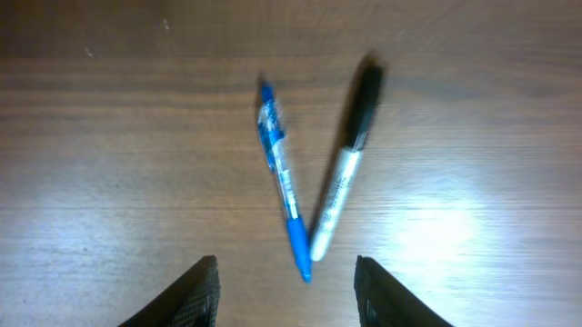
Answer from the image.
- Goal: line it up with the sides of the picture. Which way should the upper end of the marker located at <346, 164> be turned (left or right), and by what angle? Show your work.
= Ends: upper <377, 64>; lower <315, 261>
Result: Turn it 17° left.
